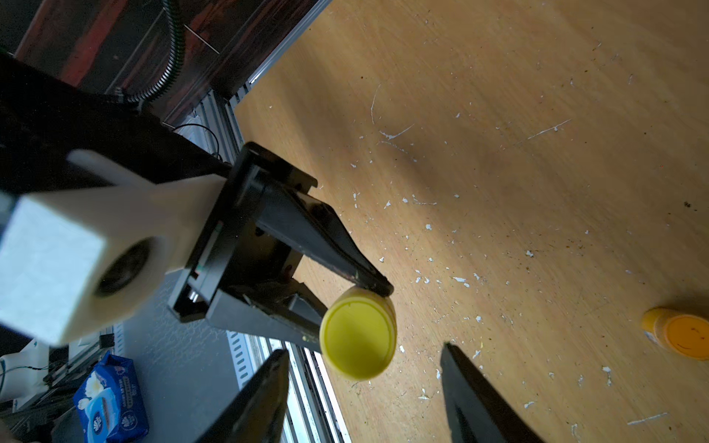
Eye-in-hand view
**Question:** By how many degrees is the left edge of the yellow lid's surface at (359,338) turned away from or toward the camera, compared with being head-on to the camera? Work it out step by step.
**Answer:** Normal (right, down, forward): [-0.13, -0.07, -0.99]
Result: 7° away

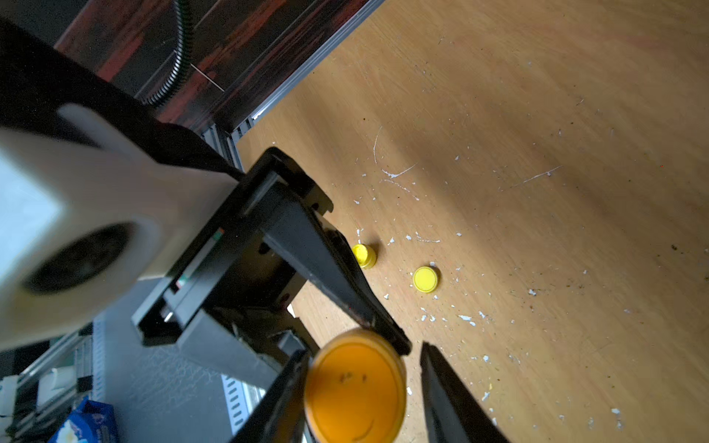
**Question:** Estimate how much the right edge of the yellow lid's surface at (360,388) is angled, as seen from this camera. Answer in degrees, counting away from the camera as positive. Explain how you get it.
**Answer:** Normal (right, down, forward): [-0.12, -0.24, -0.96]
Result: -6

